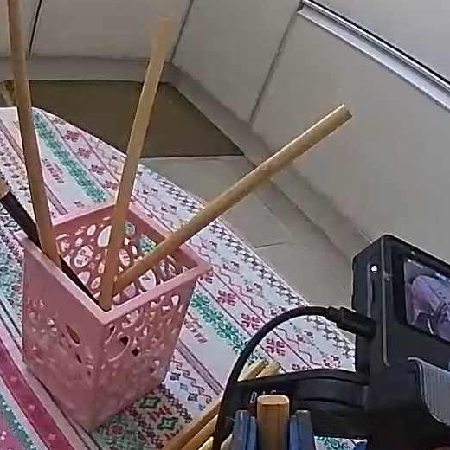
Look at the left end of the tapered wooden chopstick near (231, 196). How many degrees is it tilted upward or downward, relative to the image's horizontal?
Down by 37°
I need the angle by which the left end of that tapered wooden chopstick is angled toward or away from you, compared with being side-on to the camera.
Away by 12°
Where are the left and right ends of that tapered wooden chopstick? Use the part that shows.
(116, 287) and (348, 110)
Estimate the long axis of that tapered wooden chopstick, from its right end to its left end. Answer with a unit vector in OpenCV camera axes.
(-0.77, 0.59, 0.24)
